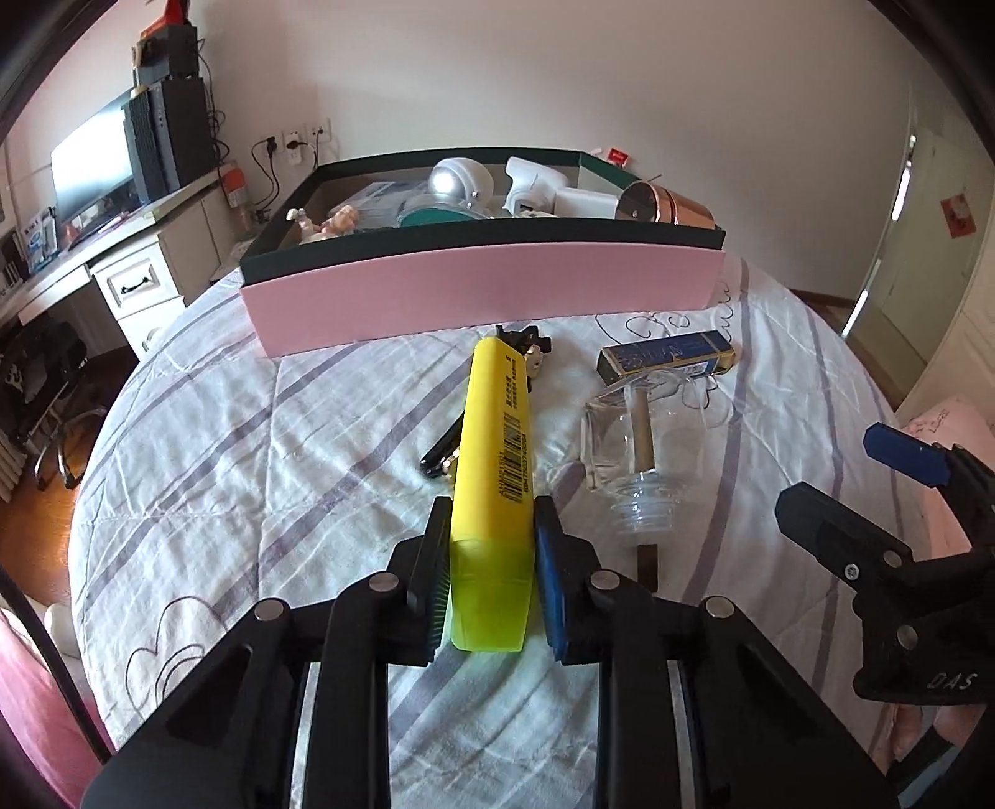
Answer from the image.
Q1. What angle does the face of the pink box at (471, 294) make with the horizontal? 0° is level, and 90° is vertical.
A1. 89°

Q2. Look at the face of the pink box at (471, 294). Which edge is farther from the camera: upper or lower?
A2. lower

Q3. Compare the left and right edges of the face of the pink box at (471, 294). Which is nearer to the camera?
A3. left

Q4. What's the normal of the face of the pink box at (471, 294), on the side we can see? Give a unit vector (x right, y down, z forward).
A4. x=0.22, y=0.70, z=-0.68

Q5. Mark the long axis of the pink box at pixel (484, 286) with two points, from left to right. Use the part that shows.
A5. (246, 326) and (725, 280)

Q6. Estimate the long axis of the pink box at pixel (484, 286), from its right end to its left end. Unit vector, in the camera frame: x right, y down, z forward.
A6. x=-0.97, y=0.15, z=-0.17

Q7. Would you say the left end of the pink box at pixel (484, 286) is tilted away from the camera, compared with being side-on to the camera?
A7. no

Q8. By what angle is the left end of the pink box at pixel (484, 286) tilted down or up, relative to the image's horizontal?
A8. 5° down

